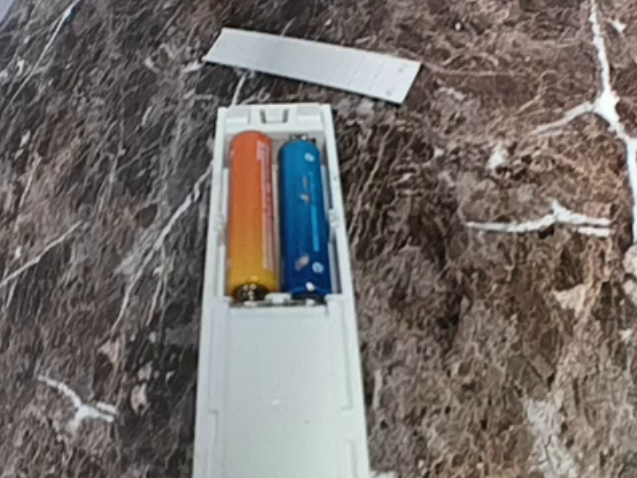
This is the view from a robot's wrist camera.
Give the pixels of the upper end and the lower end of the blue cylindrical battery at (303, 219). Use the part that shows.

(300, 139) and (305, 299)

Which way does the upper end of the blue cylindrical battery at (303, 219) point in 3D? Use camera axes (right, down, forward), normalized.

(-0.04, -0.79, 0.61)

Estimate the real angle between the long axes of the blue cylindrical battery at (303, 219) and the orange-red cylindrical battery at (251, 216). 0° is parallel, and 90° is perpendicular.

1 deg.

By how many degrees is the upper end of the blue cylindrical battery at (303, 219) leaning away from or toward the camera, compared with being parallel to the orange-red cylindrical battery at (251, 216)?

0 deg.

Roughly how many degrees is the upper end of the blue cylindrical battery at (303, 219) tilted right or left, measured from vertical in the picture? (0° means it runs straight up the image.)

Left by 2 deg.

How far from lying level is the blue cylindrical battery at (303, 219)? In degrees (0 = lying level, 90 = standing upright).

13 deg.

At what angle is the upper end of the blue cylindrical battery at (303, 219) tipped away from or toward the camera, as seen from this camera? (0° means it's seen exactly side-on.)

Away from the camera by 40 deg.

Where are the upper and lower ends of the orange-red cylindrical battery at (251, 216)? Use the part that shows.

(252, 132) and (250, 300)

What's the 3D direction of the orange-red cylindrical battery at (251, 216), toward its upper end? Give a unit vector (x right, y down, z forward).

(-0.06, -0.80, 0.60)

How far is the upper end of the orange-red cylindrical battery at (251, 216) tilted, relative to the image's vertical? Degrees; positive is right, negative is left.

1

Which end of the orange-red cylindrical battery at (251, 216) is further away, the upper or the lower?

The upper end.

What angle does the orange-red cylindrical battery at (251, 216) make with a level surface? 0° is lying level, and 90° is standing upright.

12 deg.

